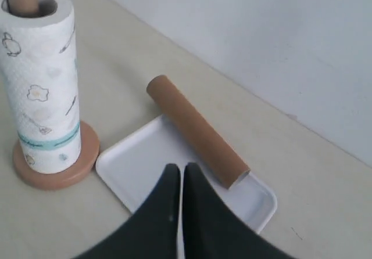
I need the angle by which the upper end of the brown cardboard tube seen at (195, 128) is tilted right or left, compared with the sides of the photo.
Left by 40 degrees.
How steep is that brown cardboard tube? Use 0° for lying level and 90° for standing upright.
6 degrees.
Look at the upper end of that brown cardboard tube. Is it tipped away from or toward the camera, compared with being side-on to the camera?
Away from the camera.
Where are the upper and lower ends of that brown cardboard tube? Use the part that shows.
(153, 79) and (238, 180)
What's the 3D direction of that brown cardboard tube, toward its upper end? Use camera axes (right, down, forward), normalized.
[-0.59, -0.72, 0.35]
